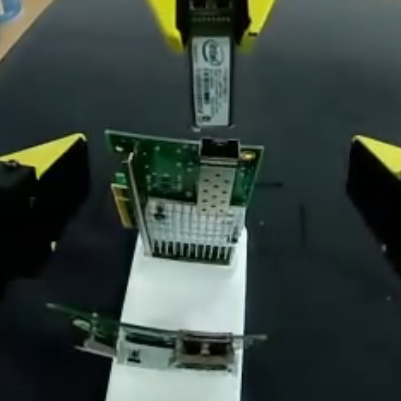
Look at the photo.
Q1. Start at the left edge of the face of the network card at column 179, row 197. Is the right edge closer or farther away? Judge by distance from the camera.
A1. closer

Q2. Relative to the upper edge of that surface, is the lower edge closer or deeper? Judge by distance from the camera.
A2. deeper

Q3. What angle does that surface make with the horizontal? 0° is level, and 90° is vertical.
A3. 86°

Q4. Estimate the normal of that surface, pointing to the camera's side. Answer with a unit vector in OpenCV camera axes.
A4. x=-0.11, y=0.84, z=-0.54

